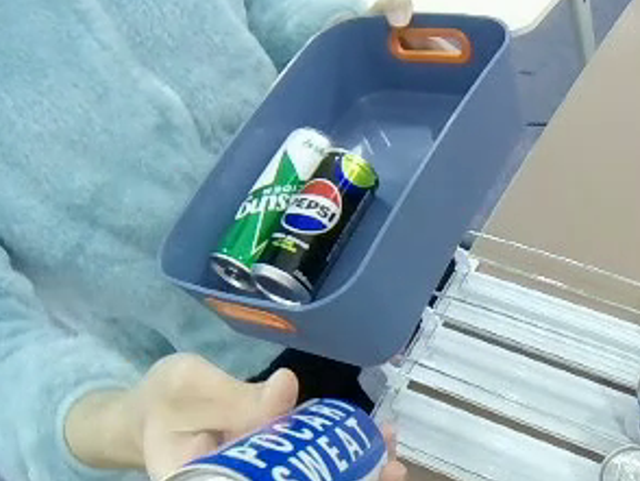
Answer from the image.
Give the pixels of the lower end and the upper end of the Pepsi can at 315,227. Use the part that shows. 273,299 and 360,156
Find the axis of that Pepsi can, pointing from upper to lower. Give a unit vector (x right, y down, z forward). [-0.47, 0.80, -0.38]
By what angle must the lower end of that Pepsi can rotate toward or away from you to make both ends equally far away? Turn it 23 degrees away from me
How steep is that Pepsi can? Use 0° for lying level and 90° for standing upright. 0 degrees
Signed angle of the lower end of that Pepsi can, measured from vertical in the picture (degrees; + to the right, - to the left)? -31
